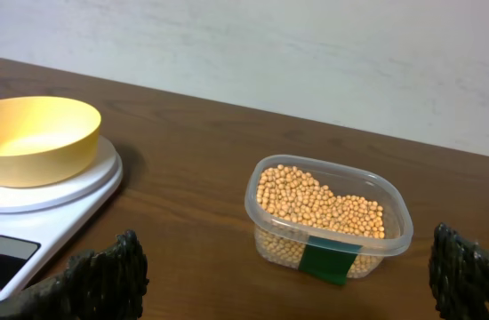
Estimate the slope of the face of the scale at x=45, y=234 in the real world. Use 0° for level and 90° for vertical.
4 degrees

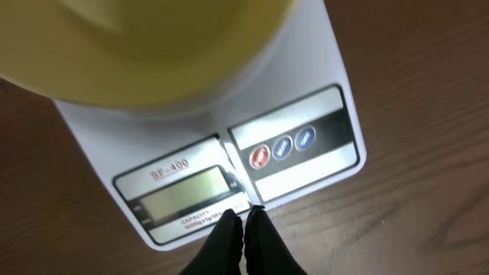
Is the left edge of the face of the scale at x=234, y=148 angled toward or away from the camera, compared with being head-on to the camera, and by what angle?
toward by 4 degrees

